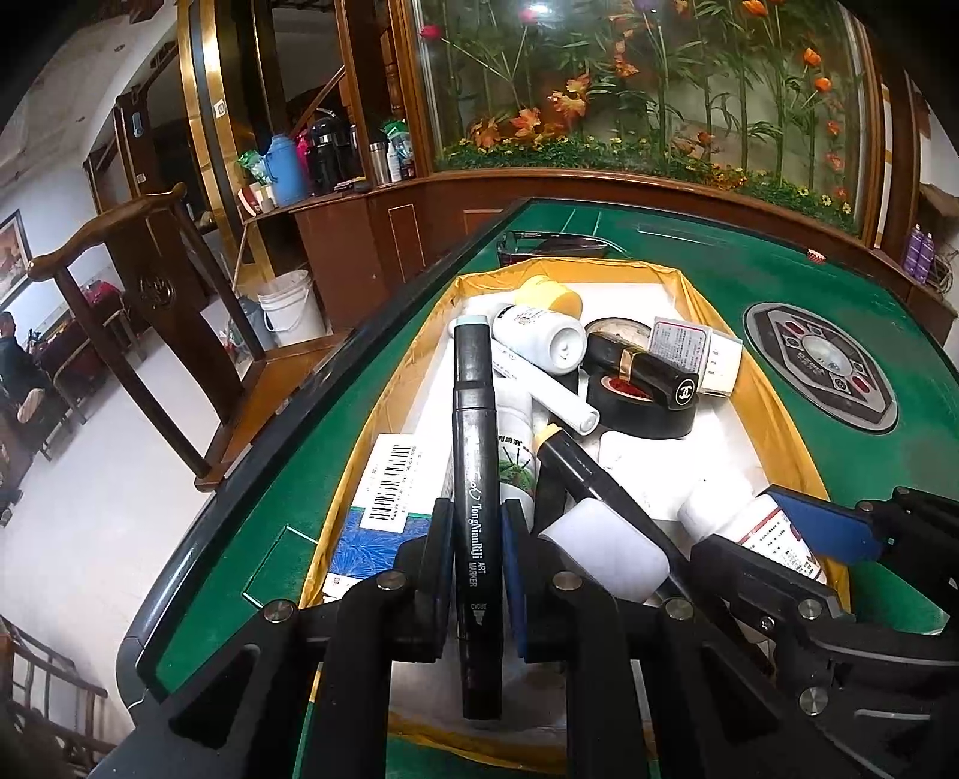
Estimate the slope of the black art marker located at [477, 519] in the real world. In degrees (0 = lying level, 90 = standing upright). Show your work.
Ends: upper [470, 316]; lower [484, 719]
Axis, lower to upper (right, down, forward): x=-0.04, y=-0.91, z=0.42
Up: x=-0.09, y=-0.75, z=-0.65
Result: 25°
